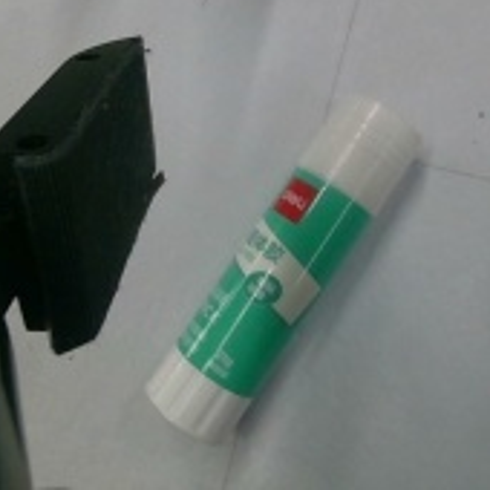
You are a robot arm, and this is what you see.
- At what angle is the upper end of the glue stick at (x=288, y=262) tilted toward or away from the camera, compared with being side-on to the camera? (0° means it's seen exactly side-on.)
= toward by 2 degrees
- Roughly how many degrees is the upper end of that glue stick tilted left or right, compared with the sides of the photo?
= right by 34 degrees
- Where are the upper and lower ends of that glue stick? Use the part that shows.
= (x=391, y=110) and (x=175, y=427)
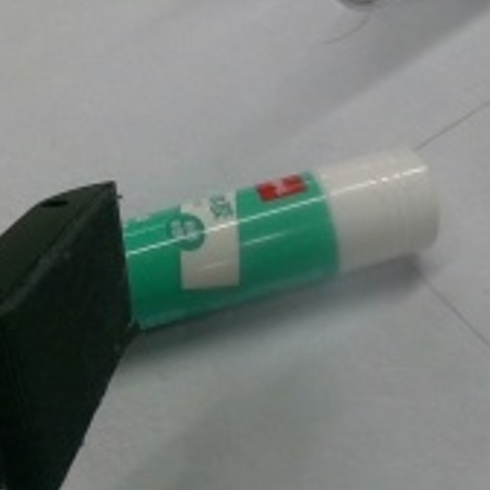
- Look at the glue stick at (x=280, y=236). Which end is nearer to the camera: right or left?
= left
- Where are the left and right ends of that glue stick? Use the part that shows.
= (x=123, y=285) and (x=435, y=187)
